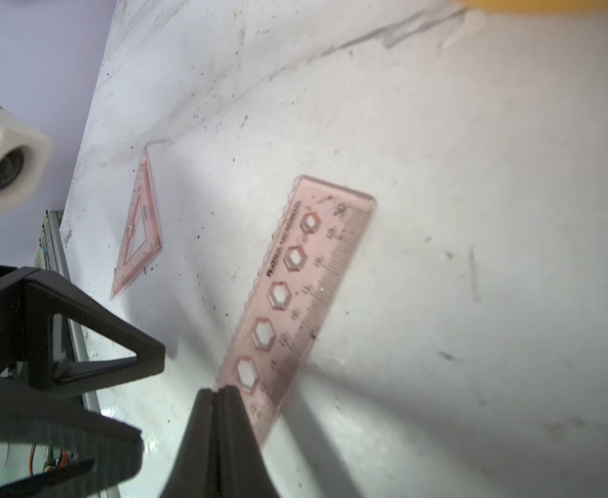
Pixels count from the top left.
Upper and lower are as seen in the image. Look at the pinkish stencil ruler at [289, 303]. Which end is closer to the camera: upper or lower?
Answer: The upper end
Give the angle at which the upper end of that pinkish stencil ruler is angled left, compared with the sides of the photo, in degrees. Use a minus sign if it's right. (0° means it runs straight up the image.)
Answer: -23
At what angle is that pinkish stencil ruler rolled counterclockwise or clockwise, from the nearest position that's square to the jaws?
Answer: 20 degrees clockwise
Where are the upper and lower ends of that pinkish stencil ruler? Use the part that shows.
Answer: [339, 185] and [236, 428]
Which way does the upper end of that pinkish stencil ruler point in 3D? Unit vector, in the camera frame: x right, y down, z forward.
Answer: (0.39, -0.91, -0.11)
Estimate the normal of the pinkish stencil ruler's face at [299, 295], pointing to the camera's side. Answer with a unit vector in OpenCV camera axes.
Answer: (-0.53, -0.12, -0.84)
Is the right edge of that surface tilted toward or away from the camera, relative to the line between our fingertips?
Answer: Toward the camera
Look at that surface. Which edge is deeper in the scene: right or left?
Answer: The left edge
